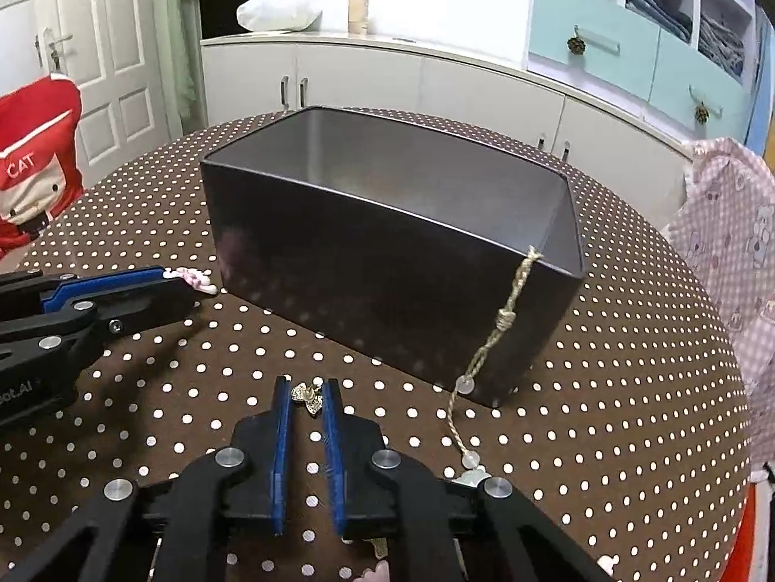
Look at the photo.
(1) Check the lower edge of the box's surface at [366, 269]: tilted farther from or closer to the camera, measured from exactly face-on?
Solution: Farther
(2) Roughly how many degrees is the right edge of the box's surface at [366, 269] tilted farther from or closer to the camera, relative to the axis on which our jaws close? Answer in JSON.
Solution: {"direction": "closer", "degrees": 31}
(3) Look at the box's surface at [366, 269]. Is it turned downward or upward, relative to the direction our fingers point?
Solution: Down
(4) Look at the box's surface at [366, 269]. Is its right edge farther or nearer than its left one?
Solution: Nearer
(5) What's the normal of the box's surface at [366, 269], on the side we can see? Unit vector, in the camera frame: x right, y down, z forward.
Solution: x=-0.36, y=0.59, z=-0.72
